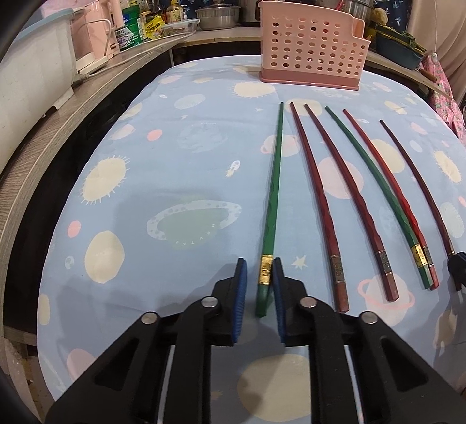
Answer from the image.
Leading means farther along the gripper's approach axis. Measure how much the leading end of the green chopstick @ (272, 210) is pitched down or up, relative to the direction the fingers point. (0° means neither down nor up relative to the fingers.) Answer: 44° up
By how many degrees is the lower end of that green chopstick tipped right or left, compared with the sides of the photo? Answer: 6° left
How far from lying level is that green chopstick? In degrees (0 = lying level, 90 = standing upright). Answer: 0°
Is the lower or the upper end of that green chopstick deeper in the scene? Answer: upper
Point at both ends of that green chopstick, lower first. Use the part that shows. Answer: (259, 317) and (281, 102)
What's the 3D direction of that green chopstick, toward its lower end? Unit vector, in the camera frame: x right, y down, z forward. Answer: x=-0.18, y=0.85, z=-0.49
